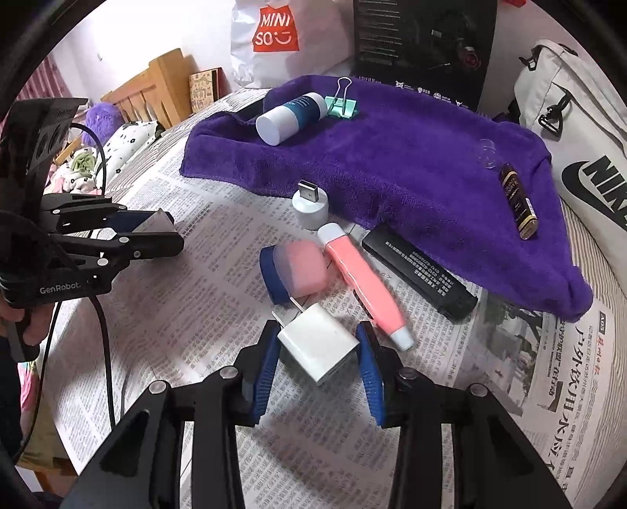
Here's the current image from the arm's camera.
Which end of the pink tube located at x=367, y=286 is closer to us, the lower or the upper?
Lower
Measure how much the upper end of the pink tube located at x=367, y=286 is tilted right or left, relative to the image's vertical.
34 degrees left
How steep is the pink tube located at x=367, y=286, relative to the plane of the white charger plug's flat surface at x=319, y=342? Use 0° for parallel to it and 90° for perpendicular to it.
3 degrees
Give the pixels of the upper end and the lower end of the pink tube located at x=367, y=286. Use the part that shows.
x=324, y=224 and x=408, y=348
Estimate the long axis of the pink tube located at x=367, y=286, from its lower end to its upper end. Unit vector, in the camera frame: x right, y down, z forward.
(-0.46, -0.74, 0.49)
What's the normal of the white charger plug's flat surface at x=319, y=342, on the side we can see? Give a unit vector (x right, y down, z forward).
(-0.07, -0.57, -0.82)
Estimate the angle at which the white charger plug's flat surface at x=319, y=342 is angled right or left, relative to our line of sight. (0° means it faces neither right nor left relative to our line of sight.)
3 degrees left
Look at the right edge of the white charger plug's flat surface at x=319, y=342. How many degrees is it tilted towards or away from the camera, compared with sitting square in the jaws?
3 degrees towards
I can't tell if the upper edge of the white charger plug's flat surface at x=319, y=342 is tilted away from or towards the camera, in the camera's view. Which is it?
Away
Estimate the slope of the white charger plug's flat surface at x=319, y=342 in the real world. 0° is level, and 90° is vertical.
0 degrees
